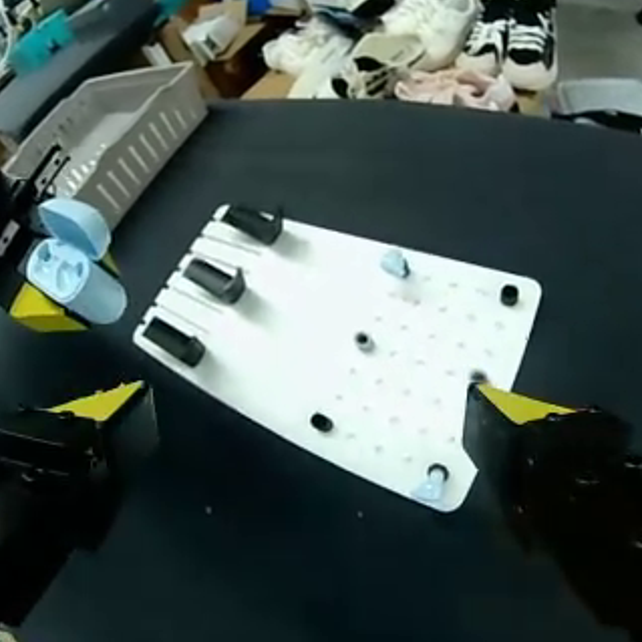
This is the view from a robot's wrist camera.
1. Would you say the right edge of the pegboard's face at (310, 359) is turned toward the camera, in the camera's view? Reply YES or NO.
YES
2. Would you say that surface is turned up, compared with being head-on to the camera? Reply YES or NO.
YES
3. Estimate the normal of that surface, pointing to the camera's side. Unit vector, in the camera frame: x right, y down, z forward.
[-0.33, -0.42, -0.85]
